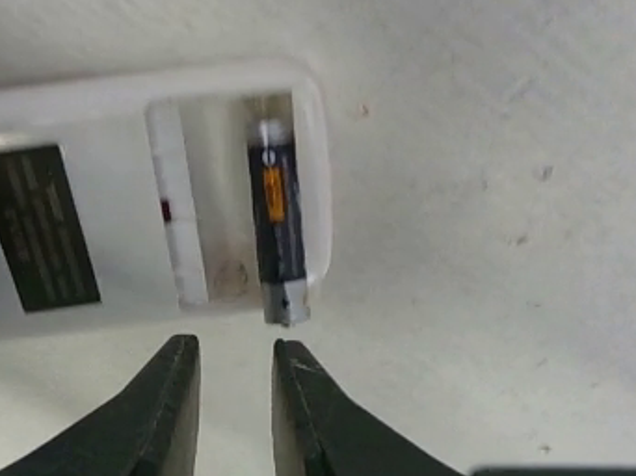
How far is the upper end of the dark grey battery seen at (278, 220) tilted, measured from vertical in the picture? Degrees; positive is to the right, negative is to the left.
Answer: -5
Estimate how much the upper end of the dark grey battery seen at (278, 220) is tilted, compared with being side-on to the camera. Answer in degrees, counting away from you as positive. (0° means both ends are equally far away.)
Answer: -18
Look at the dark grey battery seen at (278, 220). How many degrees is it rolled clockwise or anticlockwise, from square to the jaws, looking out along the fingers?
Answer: 7 deg anticlockwise
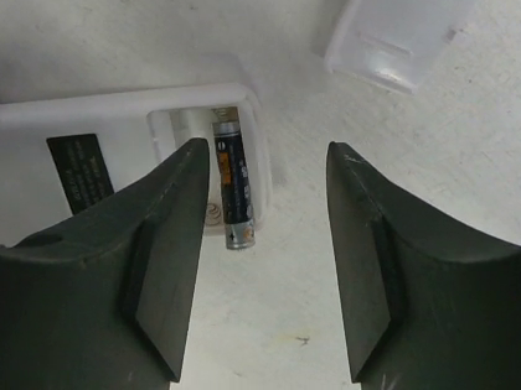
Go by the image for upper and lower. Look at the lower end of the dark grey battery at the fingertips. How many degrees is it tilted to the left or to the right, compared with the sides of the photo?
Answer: 8 deg right
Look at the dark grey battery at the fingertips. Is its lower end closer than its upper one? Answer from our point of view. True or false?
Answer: False
